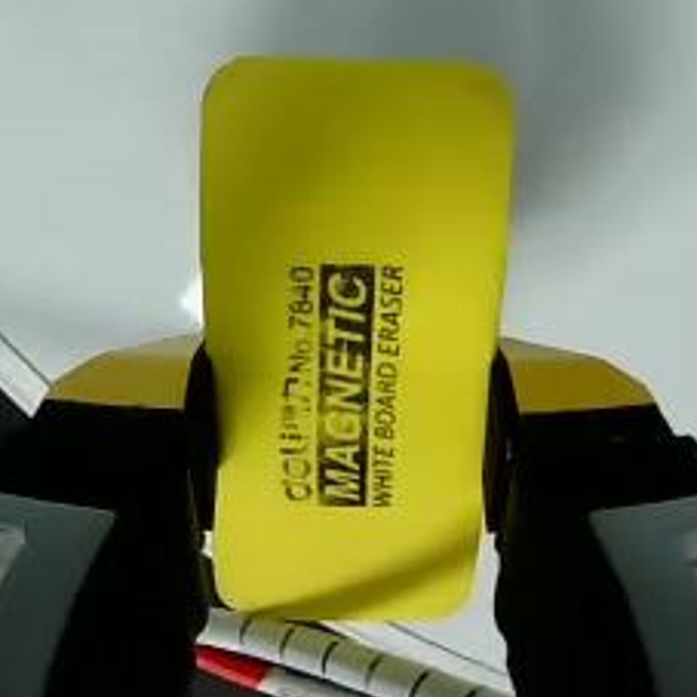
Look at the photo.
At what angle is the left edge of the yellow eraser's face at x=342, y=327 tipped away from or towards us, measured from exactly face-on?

1 degree away from us

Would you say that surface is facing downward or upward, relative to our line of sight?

downward

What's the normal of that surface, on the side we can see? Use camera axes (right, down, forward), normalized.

x=-0.01, y=0.32, z=-0.95

